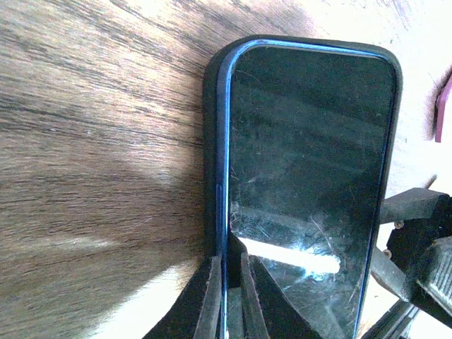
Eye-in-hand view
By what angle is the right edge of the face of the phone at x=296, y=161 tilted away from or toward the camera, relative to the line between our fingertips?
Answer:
away by 23°
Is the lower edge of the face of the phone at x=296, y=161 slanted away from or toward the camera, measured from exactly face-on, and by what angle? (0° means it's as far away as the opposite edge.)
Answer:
away by 15°
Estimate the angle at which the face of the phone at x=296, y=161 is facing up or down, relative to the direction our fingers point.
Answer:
up by 9°
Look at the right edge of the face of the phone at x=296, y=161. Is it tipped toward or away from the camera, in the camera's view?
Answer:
away
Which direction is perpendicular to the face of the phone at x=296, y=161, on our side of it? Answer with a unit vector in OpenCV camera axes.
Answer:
(0.39, 0.24, -0.89)
